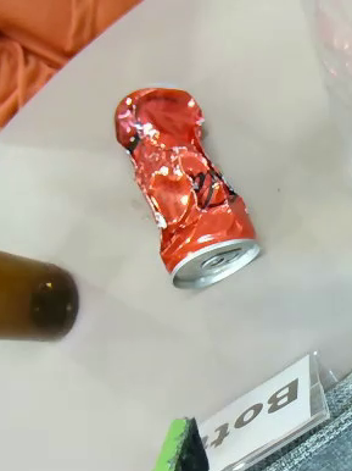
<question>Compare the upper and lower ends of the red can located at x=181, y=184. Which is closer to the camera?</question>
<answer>lower</answer>
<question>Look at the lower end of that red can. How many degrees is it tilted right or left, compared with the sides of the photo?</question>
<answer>right by 23°</answer>
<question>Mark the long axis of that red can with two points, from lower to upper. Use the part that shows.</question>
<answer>x=223, y=279 and x=141, y=88</answer>
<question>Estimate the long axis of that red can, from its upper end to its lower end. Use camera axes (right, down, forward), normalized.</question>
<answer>x=0.34, y=0.81, z=-0.49</answer>
